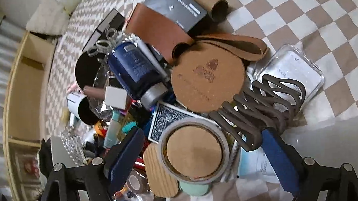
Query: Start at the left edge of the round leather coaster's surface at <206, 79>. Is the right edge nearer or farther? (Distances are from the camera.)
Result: Nearer.
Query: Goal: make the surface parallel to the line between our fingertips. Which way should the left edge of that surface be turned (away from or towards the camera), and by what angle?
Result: Turn it 10° towards the camera.
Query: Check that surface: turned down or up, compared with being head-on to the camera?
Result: Up.
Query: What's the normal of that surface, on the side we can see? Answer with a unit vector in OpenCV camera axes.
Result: (-0.32, -0.14, -0.94)
